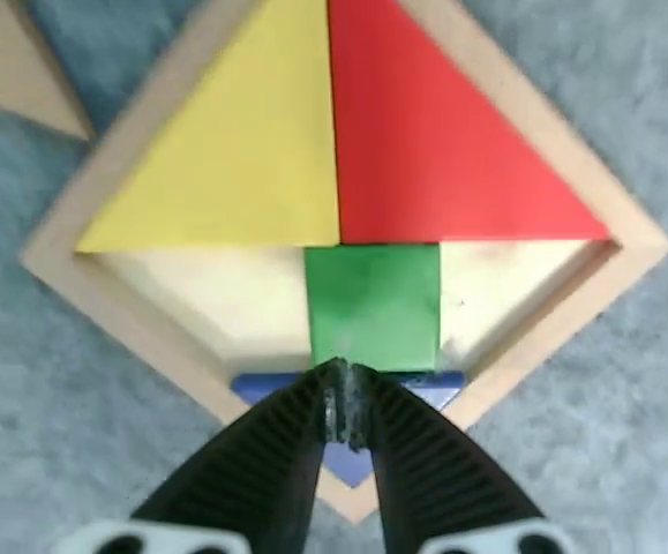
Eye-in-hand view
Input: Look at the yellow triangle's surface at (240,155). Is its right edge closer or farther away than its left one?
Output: closer
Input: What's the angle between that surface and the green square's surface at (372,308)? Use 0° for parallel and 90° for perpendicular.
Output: 2°
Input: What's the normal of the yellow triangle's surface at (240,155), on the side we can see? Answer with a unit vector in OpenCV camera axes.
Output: (-0.11, 0.30, -0.95)
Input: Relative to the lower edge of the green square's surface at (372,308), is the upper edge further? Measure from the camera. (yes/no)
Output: no
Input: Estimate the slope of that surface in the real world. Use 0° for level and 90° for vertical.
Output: 1°
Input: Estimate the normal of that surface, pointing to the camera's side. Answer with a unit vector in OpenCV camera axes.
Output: (-0.13, 0.27, -0.95)
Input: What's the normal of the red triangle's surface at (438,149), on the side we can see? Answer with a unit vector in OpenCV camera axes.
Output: (-0.09, 0.30, -0.95)
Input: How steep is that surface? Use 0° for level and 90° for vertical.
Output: 2°
